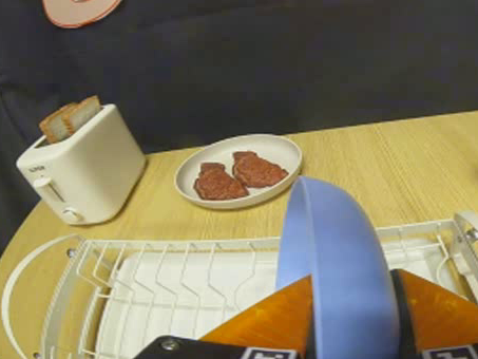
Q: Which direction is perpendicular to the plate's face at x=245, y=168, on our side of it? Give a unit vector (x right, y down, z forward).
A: (-0.30, -0.77, -0.57)
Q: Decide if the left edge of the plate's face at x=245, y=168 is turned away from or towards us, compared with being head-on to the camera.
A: away from us
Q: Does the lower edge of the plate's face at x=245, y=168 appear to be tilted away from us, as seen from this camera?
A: no
